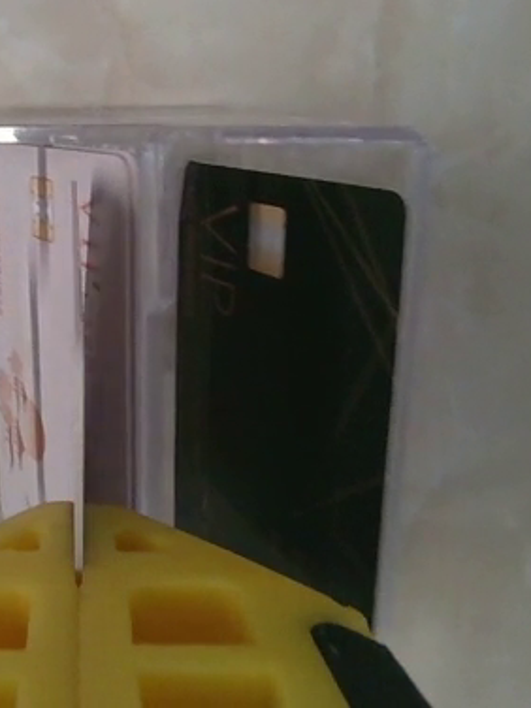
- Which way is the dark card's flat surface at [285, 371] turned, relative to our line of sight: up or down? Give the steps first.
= Normal (right, down, forward): (-0.77, 0.15, -0.62)
Result: down
